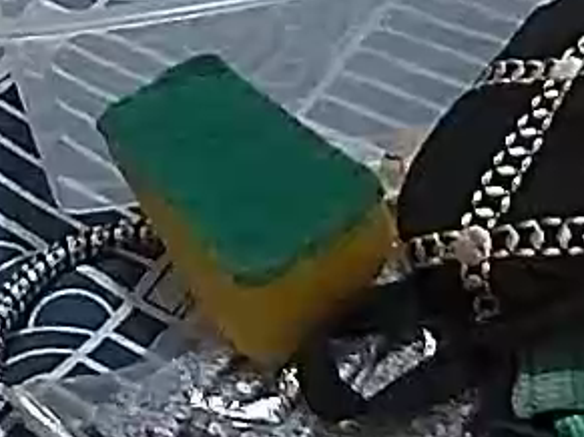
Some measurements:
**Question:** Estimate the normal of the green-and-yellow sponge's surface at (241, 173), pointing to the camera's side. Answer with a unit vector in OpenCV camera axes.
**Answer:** (-0.17, -0.64, -0.75)

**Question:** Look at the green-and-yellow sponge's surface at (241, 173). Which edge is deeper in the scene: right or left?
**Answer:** The left edge

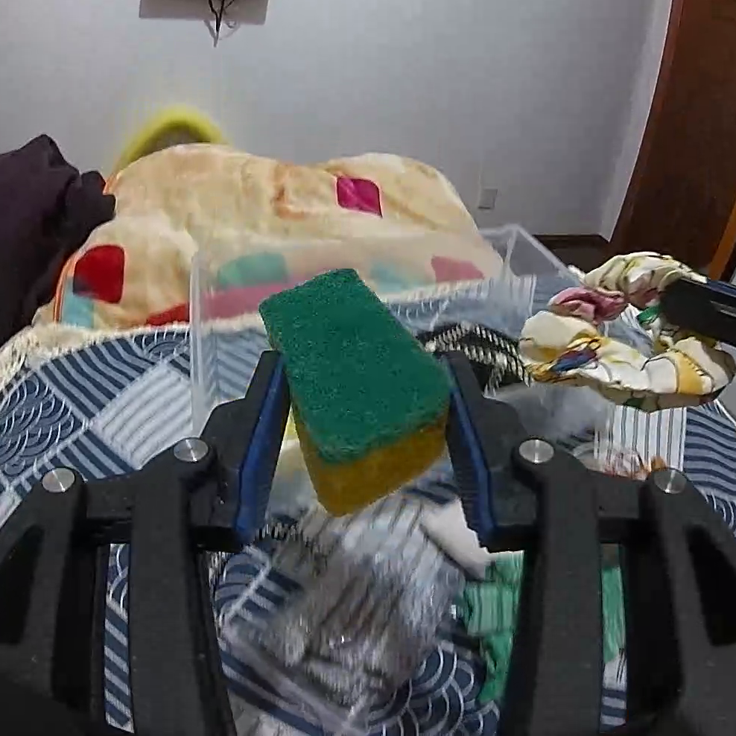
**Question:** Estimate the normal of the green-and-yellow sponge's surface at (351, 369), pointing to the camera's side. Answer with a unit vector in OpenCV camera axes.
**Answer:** (-0.05, -0.66, -0.75)

